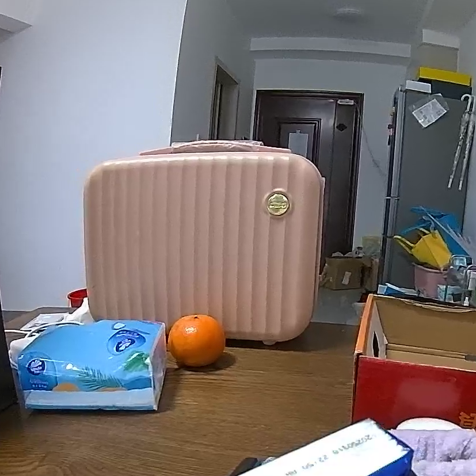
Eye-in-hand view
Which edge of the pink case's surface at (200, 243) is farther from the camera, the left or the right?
left
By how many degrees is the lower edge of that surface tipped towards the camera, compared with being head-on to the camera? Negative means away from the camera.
-6
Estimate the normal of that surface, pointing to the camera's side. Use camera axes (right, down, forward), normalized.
[-0.20, 0.09, -0.98]
